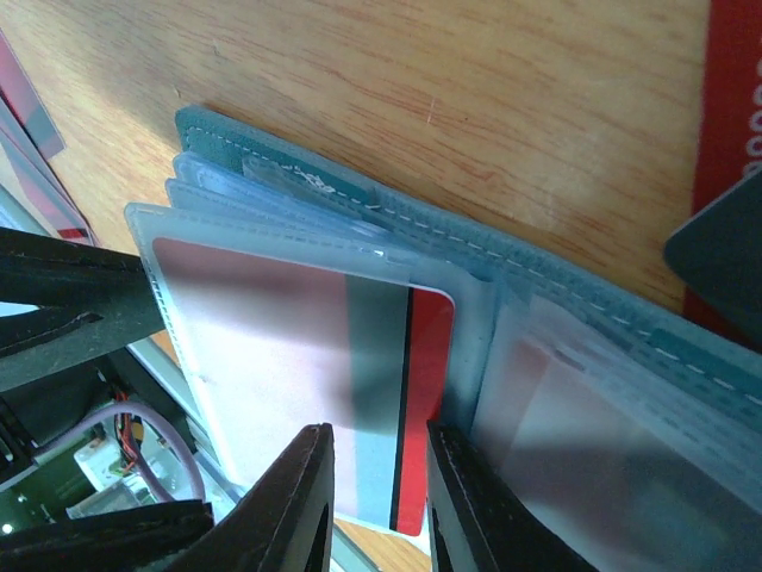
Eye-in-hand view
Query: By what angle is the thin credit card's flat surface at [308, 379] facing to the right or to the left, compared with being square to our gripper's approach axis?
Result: 18° left
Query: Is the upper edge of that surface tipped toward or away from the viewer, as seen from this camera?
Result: Toward
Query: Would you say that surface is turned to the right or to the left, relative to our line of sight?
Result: Left
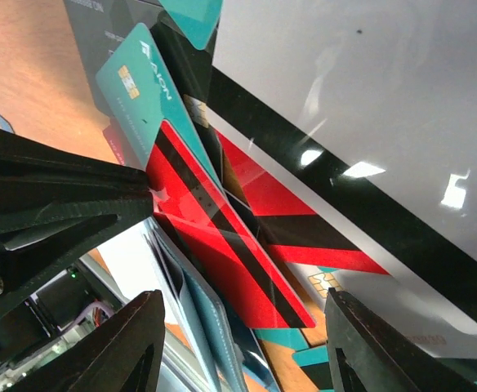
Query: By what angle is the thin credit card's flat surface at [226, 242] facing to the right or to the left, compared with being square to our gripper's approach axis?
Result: 44° left
